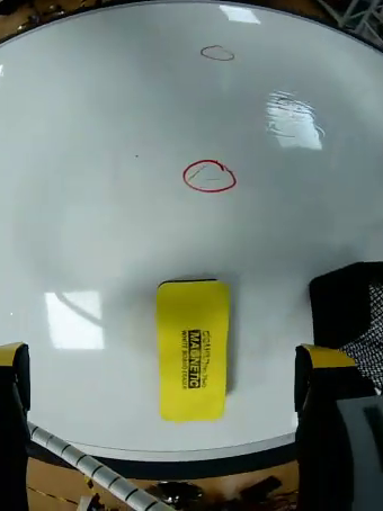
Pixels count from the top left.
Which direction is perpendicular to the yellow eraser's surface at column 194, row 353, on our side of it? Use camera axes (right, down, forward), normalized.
x=0.07, y=-0.07, z=-0.99
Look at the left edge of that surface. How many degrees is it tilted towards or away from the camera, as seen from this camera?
Towards by 5 degrees
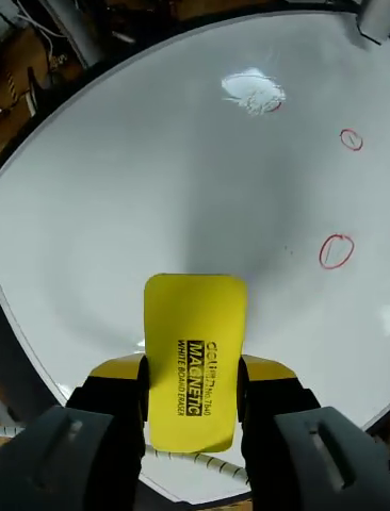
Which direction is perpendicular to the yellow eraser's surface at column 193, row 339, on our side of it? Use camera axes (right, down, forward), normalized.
x=0.01, y=-0.23, z=-0.97
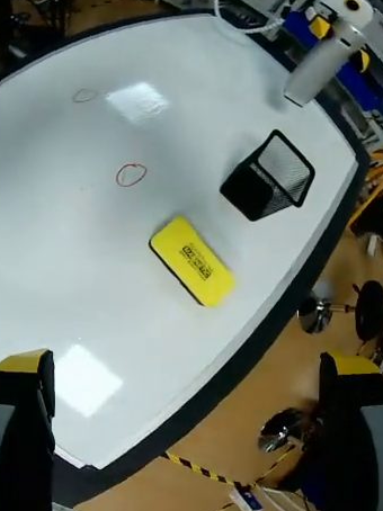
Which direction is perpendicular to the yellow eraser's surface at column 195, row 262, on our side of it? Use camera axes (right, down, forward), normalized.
x=0.32, y=-0.12, z=-0.94
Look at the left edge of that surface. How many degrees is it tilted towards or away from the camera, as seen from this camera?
Towards by 19 degrees
